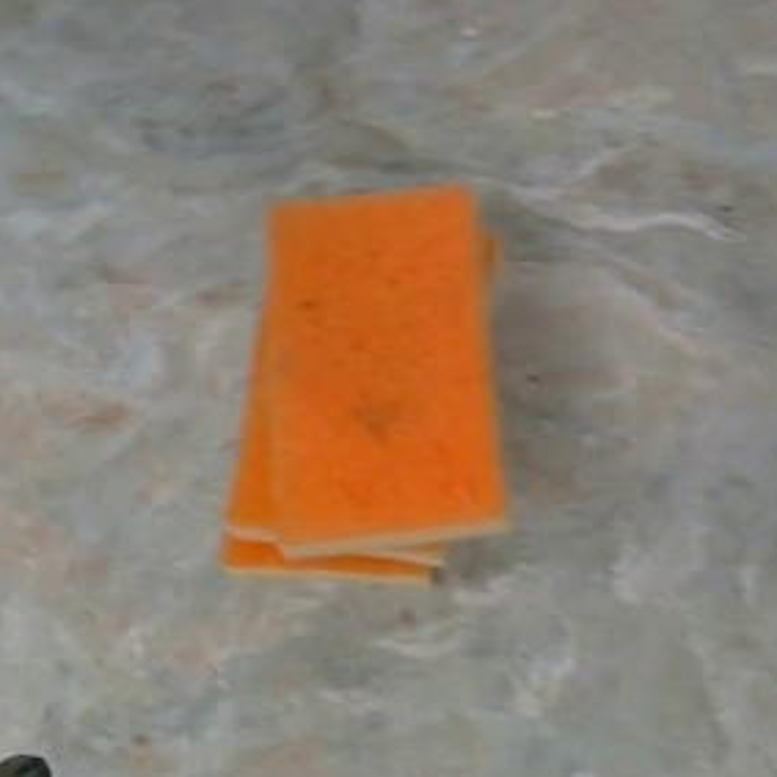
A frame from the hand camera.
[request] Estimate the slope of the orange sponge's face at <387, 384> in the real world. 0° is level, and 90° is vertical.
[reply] 2°.
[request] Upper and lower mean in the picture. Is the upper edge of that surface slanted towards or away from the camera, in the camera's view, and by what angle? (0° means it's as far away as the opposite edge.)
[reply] Away from the camera by 25°.
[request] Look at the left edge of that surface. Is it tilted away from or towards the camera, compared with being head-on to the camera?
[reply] Away from the camera.
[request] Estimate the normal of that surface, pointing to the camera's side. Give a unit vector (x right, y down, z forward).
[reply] x=-0.17, y=-0.41, z=-0.89
